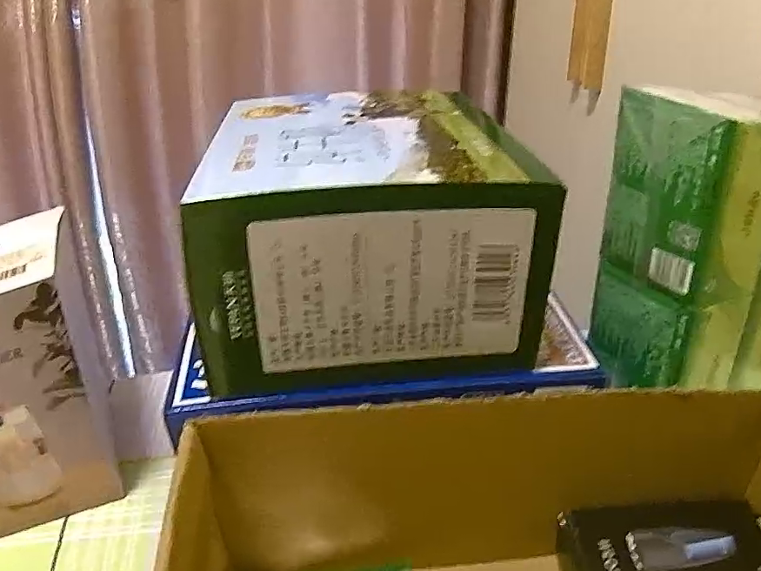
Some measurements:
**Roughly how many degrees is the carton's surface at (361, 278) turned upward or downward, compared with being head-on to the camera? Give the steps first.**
Normal (right, down, forward): [0.11, 0.44, -0.89]
Result: 26° down

